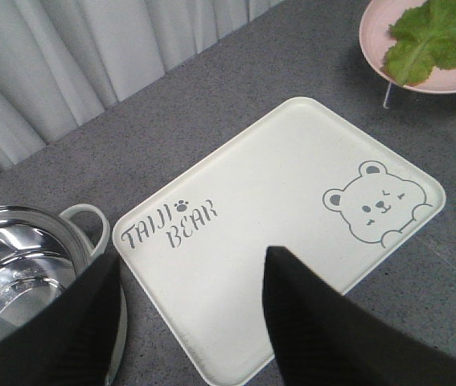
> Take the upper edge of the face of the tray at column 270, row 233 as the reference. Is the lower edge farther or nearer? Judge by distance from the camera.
nearer
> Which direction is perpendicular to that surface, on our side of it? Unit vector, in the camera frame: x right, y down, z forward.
[-0.10, -0.53, -0.84]
